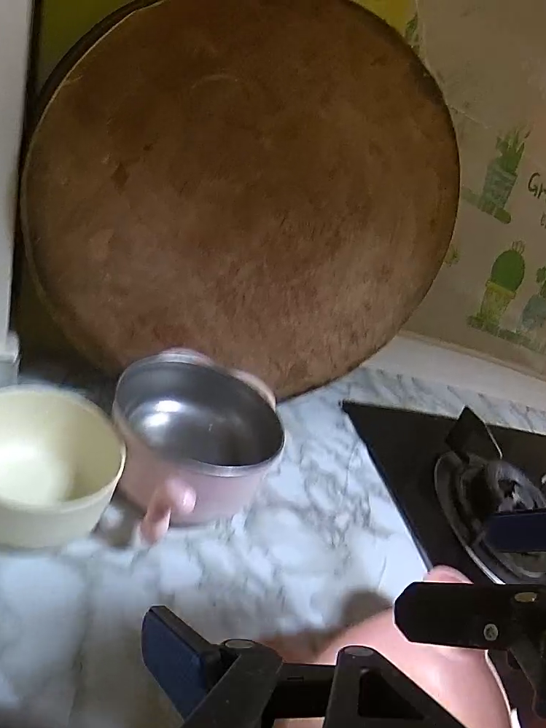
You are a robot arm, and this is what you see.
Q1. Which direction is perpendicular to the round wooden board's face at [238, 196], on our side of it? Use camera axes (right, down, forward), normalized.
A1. (0.40, 0.61, -0.68)

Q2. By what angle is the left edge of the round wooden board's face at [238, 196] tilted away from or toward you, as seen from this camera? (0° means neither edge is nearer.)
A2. Toward by 25 deg

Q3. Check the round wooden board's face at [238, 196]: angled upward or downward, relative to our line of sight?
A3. Down

